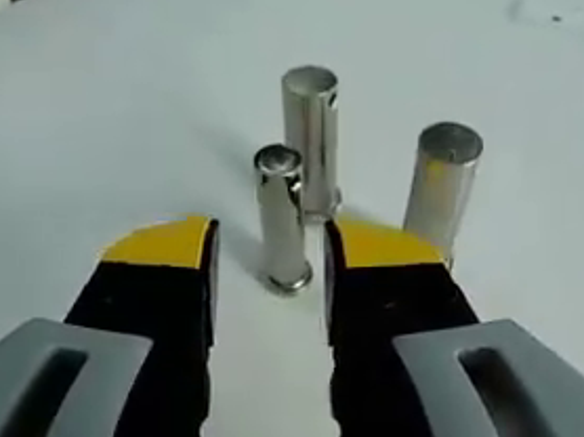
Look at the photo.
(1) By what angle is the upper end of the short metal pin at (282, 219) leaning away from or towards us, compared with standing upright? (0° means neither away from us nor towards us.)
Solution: 0 deg
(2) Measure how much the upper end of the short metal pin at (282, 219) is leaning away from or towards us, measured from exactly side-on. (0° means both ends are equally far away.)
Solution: towards by 52 deg
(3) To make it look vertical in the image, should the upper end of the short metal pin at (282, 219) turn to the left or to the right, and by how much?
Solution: turn it right by 5 deg
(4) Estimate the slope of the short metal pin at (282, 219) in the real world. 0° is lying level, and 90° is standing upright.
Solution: 89 deg
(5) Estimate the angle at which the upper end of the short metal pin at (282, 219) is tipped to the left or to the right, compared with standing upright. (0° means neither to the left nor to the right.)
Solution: left by 1 deg
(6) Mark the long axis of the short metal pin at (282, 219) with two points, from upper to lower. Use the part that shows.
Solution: (275, 144) and (288, 293)
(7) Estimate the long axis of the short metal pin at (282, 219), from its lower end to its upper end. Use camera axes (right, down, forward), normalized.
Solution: x=-0.05, y=-0.65, z=-0.76
